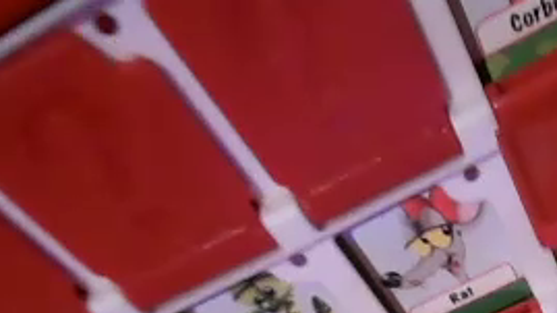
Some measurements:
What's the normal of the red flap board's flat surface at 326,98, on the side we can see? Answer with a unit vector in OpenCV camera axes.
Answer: x=0.04, y=0.46, z=-0.88
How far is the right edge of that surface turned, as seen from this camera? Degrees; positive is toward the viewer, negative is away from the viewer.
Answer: -5
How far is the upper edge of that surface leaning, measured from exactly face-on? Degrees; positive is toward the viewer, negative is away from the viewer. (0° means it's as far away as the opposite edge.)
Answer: 24
